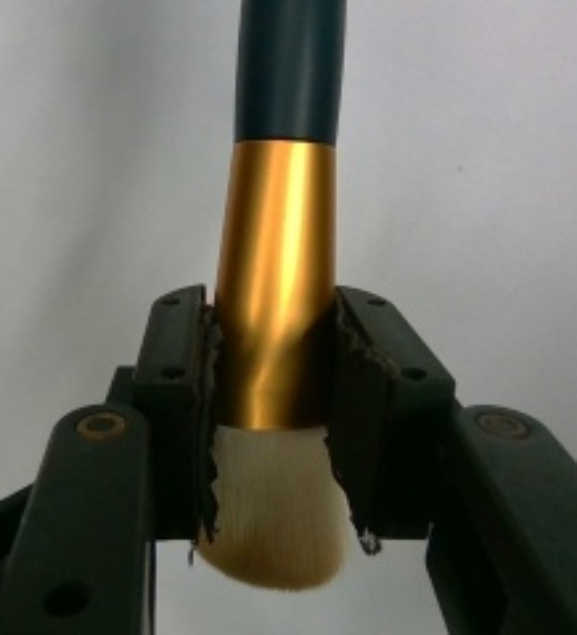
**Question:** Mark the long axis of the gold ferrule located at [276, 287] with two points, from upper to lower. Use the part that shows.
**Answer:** [285, 142] and [267, 429]

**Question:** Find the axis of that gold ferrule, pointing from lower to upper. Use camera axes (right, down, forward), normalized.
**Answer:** (0.06, -1.00, 0.01)

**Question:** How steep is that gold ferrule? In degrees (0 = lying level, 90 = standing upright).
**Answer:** 14°

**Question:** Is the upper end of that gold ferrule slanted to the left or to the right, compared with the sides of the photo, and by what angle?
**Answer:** To the right by 4°

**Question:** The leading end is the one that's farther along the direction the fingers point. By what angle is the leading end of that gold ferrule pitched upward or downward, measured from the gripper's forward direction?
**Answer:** Upward by 72°

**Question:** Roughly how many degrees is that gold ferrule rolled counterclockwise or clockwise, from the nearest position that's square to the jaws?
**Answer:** Clockwise by 4°

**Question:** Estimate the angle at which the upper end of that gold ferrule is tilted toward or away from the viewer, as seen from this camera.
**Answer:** Away from the viewer by 4°

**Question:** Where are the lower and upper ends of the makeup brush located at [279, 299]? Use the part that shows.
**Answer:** [264, 587] and [293, 0]

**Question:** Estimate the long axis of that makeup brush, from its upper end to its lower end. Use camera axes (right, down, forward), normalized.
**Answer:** (-0.05, 1.00, 0.00)

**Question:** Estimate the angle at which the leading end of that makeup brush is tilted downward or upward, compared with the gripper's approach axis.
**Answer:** Upward by 73°

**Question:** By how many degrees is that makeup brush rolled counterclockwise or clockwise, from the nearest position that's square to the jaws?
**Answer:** Clockwise by 3°

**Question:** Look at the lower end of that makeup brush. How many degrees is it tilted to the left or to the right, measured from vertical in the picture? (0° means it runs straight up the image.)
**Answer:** To the left by 3°

